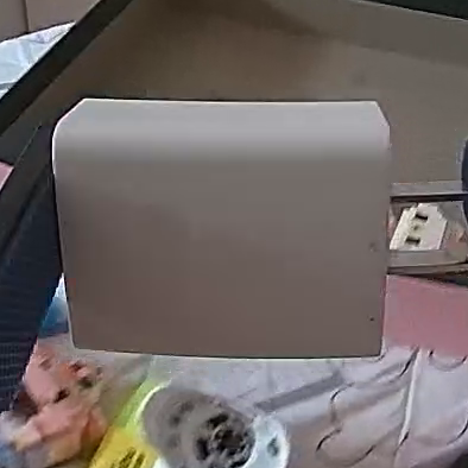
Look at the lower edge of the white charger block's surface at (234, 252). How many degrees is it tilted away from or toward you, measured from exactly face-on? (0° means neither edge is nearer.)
Away by 21°

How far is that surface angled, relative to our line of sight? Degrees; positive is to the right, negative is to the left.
-3

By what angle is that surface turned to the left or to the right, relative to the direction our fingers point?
Left by 1°

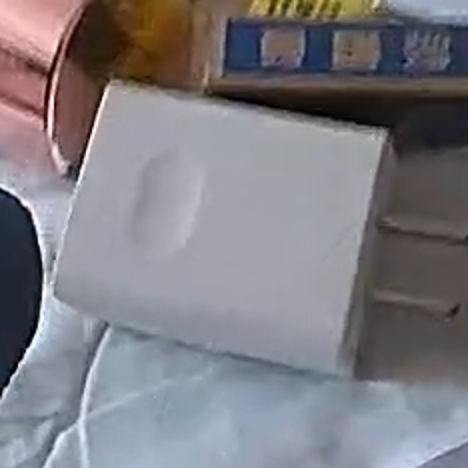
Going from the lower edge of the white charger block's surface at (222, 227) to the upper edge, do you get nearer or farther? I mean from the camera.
Farther

